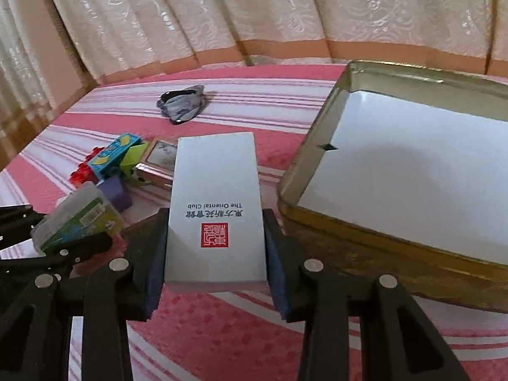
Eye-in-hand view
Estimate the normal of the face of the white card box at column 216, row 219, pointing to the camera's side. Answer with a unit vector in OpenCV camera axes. [0.04, -0.47, -0.88]
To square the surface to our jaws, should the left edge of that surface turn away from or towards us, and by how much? Turn it towards us by 6°.
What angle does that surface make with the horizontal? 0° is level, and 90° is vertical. 19°.
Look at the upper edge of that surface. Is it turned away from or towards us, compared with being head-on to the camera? Away from us.
